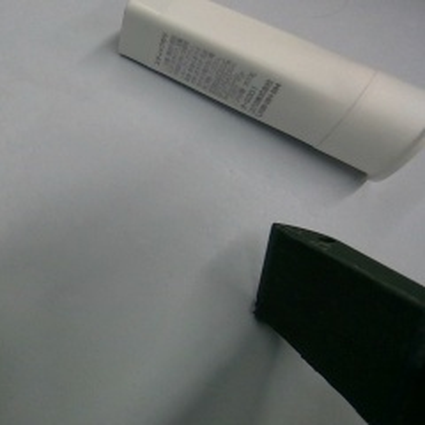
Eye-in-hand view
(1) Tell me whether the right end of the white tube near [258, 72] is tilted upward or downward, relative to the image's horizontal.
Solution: down
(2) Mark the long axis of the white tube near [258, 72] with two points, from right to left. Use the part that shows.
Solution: [424, 143] and [124, 14]
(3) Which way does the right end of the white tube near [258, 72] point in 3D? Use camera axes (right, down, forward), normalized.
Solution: (0.85, 0.52, 0.04)
